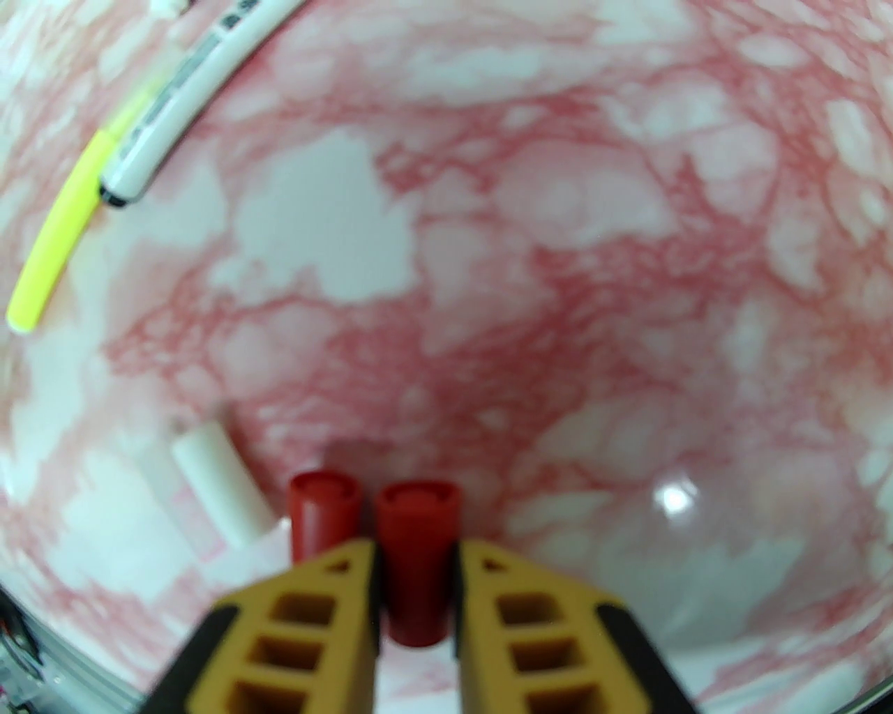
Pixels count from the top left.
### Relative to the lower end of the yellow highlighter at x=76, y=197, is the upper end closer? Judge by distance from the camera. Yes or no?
Yes.

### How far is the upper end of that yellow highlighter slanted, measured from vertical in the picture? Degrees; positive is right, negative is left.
27

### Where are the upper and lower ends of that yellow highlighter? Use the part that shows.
x=155, y=70 and x=22, y=334

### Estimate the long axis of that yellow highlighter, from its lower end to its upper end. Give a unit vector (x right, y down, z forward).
(0.72, -0.64, -0.25)

